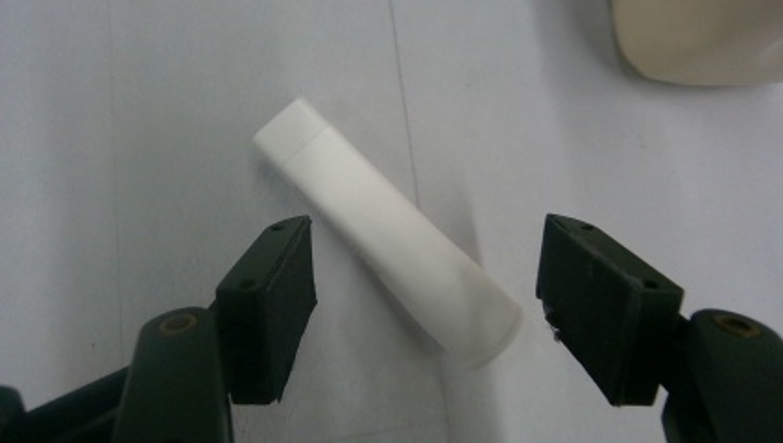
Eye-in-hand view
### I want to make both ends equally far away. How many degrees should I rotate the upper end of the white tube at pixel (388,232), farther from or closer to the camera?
Turn it farther from the camera by 1 degree.

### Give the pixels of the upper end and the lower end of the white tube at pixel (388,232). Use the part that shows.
(276,116) and (501,351)

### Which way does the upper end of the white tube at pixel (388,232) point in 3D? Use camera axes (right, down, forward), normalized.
(-0.69, -0.72, 0.00)

